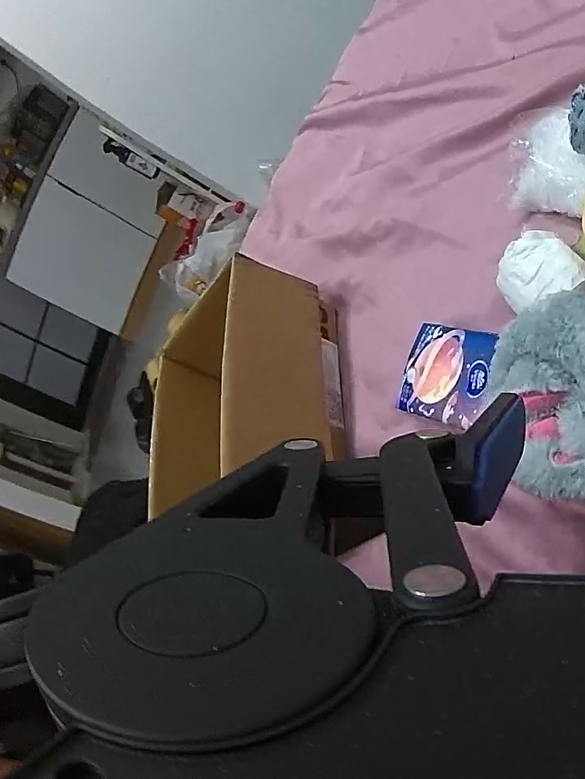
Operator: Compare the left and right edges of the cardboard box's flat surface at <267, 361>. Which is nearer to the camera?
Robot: Left.
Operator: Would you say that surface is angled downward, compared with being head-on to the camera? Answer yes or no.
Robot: No.
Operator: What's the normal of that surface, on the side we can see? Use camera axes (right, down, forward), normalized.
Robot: x=0.40, y=-0.51, z=-0.76
